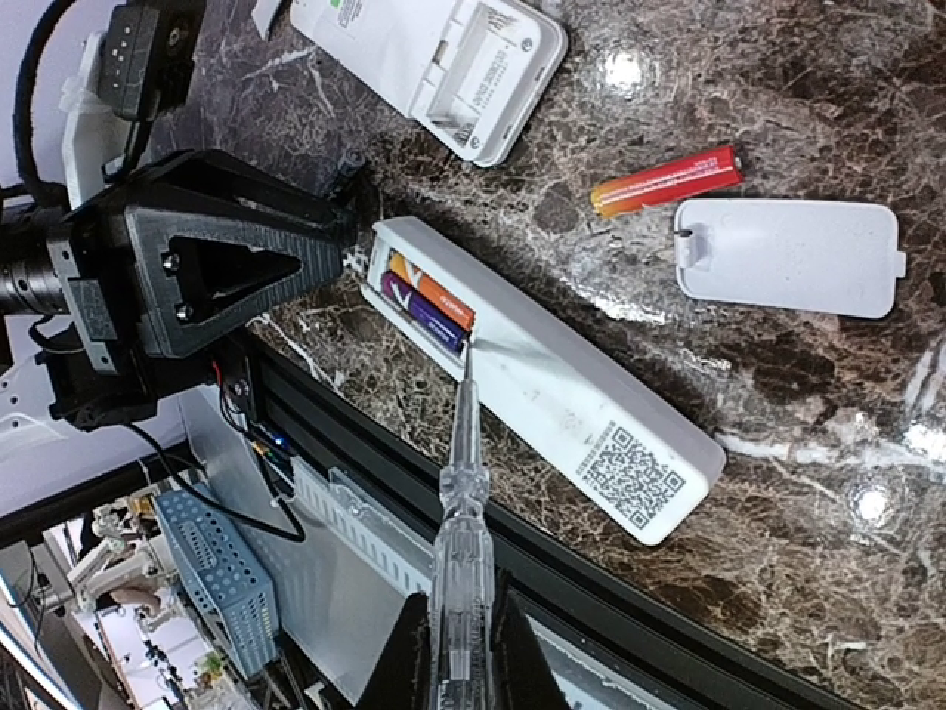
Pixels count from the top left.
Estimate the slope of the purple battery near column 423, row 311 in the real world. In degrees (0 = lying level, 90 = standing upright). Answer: 1°.
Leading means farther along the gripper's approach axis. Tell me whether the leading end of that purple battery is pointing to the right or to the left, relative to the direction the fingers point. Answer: Left.
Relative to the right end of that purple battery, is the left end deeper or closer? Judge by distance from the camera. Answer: Deeper.
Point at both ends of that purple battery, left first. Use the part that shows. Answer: column 382, row 277 and column 463, row 345
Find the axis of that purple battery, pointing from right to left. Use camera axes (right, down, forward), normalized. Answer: x=-0.70, y=-0.60, z=0.40
